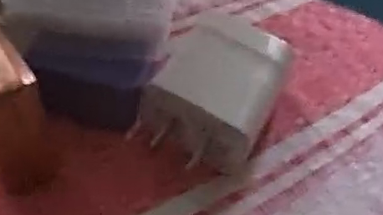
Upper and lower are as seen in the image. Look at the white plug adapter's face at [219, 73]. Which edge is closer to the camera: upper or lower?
lower

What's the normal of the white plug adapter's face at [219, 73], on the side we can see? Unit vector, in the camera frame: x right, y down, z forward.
x=0.16, y=-0.68, z=-0.71

